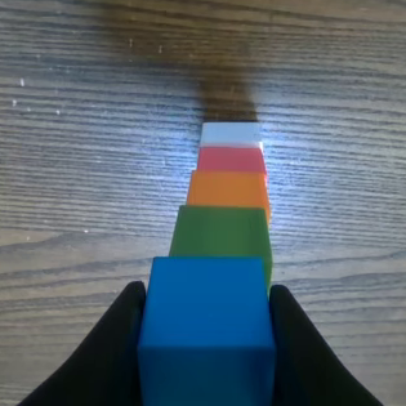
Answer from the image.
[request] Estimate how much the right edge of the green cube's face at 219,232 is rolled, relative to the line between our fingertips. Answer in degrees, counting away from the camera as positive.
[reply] -3
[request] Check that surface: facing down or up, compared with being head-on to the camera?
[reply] Up
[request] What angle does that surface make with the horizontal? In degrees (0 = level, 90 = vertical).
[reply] 78°
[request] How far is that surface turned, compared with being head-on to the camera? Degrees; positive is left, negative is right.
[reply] 1
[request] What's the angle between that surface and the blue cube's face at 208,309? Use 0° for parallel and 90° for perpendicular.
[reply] 4°
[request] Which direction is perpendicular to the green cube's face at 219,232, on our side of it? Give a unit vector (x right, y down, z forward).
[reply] x=-0.04, y=-0.77, z=-0.64
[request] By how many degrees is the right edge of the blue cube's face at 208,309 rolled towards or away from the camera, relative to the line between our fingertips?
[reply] Towards by 1°
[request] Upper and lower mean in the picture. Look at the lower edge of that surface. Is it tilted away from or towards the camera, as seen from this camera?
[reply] Towards
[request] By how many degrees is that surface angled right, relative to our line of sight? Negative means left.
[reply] 0
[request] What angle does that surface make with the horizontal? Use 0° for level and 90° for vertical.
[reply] 82°
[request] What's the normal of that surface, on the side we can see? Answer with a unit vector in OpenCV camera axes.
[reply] x=0.00, y=-0.81, z=-0.59
